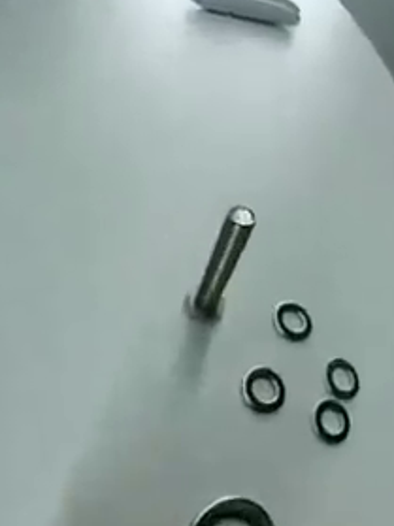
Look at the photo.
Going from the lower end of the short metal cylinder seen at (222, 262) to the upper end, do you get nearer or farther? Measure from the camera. nearer
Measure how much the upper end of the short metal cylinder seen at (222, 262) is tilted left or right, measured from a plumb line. 0 deg
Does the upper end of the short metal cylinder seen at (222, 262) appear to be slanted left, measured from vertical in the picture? no
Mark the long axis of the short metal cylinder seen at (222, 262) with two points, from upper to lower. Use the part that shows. (245, 206) and (198, 318)
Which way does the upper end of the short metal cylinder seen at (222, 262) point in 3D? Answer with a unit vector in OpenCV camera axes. (0.19, -0.58, -0.79)
